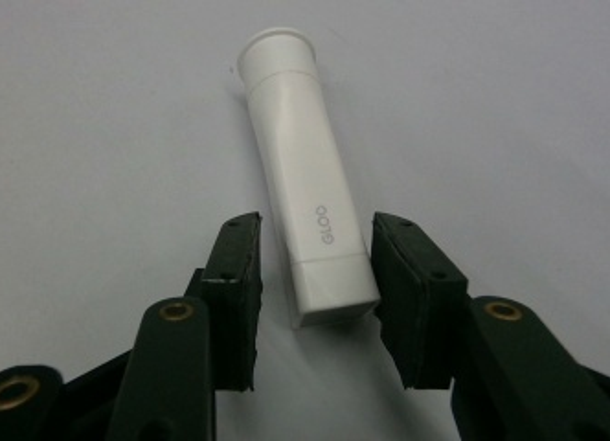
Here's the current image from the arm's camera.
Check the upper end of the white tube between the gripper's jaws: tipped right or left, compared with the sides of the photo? left
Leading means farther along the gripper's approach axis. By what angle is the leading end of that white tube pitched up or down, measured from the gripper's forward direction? up by 45 deg
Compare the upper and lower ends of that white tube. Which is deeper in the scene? the upper end
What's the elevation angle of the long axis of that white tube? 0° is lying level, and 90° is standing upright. 2 deg
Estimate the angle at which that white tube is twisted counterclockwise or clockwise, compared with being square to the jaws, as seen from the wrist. counterclockwise by 17 deg
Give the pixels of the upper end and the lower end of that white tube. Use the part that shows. column 263, row 31 and column 345, row 317
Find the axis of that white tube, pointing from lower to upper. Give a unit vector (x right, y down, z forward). (-0.24, -0.87, 0.43)
